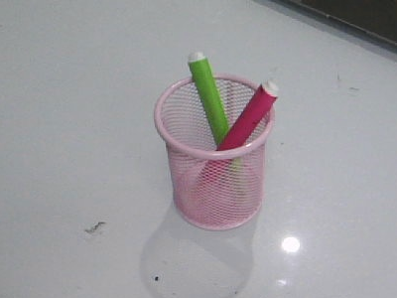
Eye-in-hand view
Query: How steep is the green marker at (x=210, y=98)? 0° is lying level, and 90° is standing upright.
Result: 64°.
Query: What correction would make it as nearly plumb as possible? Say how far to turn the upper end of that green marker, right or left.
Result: Turn it 16° right.
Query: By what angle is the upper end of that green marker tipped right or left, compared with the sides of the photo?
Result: 19° left.
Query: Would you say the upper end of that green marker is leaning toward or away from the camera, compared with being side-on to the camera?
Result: Toward the camera.
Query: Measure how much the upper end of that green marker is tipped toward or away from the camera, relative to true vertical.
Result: 21° away from the camera.
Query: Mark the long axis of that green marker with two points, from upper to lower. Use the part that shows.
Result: (x=194, y=52) and (x=225, y=142)
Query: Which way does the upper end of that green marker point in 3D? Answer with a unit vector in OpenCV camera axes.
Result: [-0.32, -0.86, -0.40]
